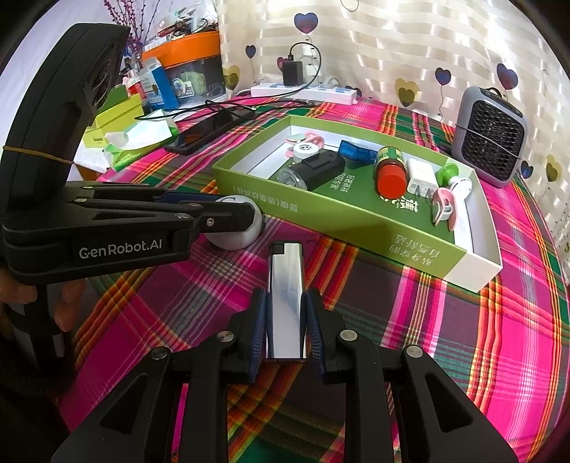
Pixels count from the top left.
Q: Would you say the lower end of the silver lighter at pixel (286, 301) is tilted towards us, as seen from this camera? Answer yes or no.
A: Yes
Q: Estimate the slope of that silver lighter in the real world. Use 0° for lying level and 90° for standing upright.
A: 2°
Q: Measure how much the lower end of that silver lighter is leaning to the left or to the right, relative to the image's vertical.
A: 0°
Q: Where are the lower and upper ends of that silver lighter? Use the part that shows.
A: (285, 360) and (286, 240)
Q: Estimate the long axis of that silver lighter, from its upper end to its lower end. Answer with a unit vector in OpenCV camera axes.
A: [0.00, 0.78, -0.63]
